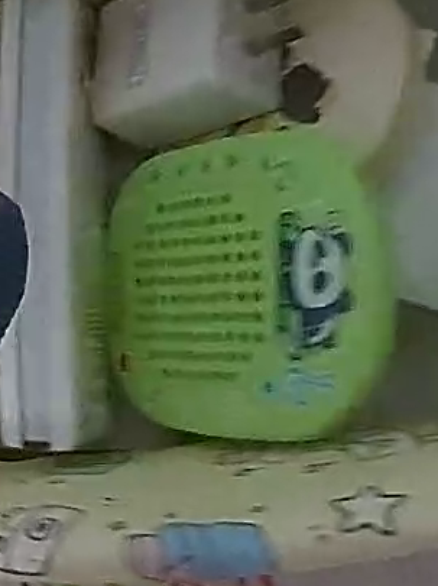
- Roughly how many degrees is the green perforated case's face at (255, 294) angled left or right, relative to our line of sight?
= 42 degrees left
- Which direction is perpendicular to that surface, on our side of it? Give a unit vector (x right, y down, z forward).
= x=-0.70, y=0.01, z=-0.72
